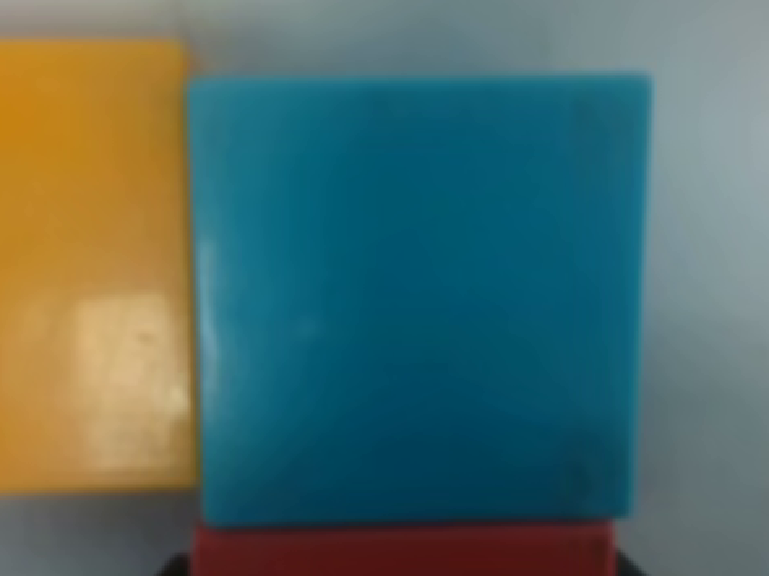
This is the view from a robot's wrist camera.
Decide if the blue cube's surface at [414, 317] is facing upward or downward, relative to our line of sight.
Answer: down
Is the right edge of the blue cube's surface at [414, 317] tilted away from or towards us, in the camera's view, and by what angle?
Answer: 5° away
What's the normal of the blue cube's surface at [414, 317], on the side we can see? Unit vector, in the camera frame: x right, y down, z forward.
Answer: [0.06, 0.12, -0.99]
